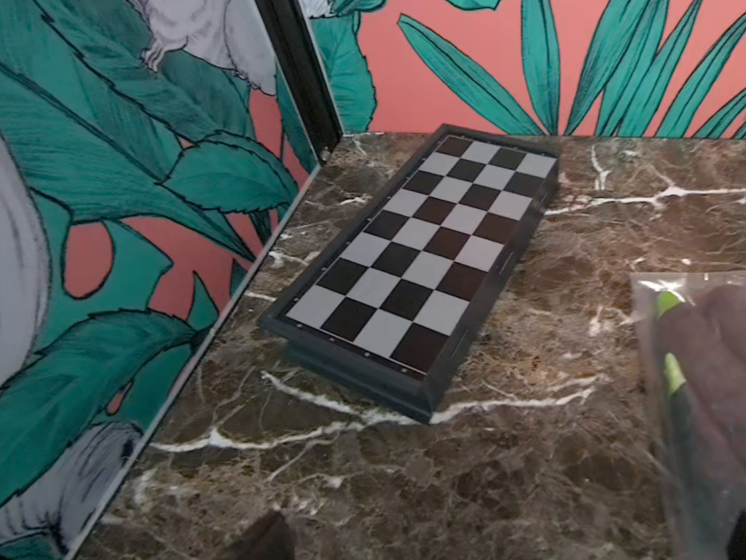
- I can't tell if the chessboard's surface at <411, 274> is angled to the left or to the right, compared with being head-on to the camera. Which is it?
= to the left
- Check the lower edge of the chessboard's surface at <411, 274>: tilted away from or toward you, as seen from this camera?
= toward me
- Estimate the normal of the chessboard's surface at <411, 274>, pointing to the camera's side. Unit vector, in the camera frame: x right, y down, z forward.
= [-0.26, -0.68, -0.69]
